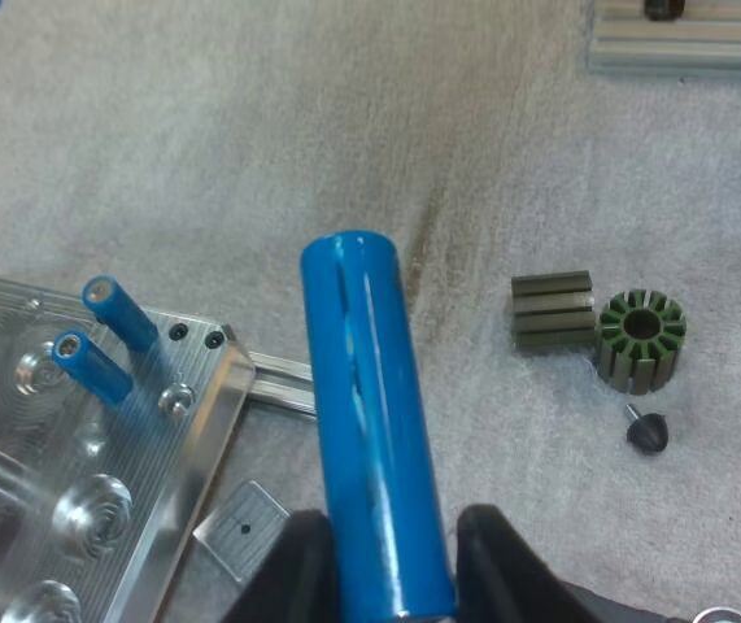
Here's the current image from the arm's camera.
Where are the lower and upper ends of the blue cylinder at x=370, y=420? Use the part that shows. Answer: x=397, y=622 and x=346, y=231
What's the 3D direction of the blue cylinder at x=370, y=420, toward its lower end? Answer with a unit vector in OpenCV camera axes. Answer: x=0.12, y=0.89, z=-0.44
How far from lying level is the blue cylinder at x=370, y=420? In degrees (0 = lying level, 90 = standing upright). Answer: 5°.
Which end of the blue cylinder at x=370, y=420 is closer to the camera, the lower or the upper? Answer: The lower end.
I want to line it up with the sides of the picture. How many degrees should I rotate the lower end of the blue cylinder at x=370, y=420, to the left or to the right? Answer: Turn it to the left by 7°.
